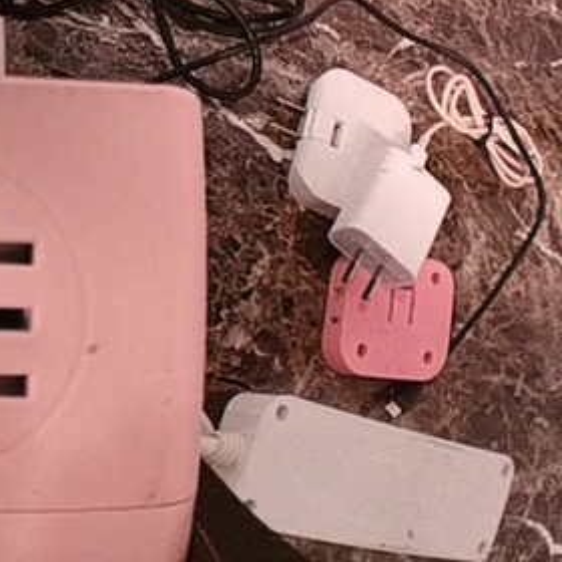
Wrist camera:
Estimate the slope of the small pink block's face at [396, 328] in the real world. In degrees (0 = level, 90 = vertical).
1°
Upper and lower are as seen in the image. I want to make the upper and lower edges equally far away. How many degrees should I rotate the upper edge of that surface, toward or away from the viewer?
Turn it 1° toward the viewer
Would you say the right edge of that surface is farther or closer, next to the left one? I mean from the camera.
Farther
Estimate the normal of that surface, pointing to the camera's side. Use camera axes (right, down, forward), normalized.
x=0.49, y=-0.07, z=-0.87
